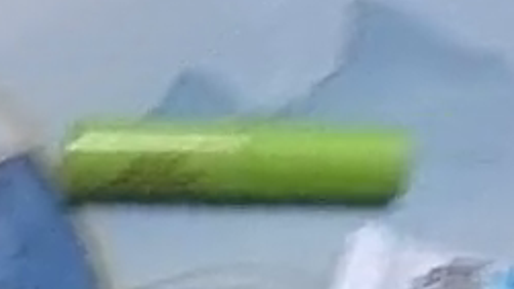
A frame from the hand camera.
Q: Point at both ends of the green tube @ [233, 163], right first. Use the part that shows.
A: [410, 173] and [56, 154]
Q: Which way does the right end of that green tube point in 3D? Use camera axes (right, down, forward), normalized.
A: x=0.98, y=0.06, z=0.20
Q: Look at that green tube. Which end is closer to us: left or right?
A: the left end
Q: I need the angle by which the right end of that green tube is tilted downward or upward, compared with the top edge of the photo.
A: downward by 3 degrees
